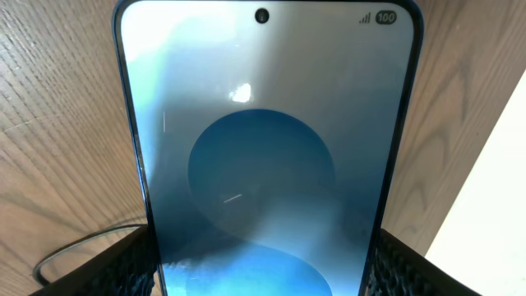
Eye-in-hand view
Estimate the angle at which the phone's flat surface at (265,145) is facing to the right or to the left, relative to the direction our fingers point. Left by 1 degree.
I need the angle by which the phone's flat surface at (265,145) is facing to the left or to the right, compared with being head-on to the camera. Left by 1 degree.
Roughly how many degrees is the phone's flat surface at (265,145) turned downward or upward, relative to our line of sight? Down by 20 degrees.
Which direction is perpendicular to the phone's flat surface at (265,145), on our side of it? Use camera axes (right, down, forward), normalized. (-0.03, 0.35, -0.93)
